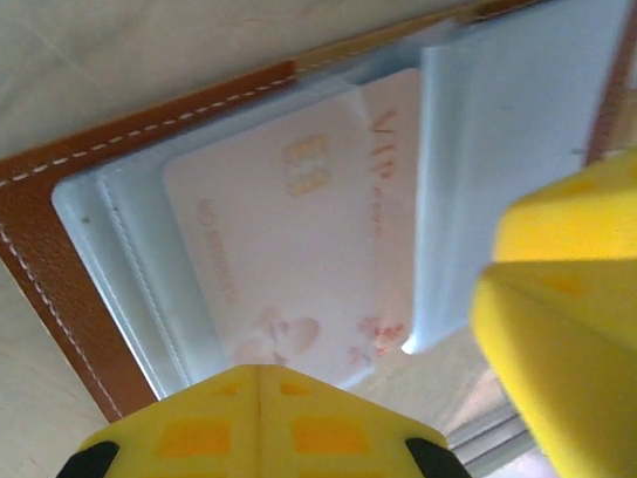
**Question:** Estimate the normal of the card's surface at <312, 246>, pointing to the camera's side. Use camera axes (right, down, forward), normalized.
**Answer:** [0.56, 0.49, -0.66]

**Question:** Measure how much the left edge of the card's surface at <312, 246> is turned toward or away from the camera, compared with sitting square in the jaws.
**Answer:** 28 deg toward

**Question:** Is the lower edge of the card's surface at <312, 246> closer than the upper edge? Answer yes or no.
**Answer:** no

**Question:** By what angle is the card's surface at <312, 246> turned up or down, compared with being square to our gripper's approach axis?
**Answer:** 6 deg down

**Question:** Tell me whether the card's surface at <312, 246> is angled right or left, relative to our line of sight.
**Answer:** right

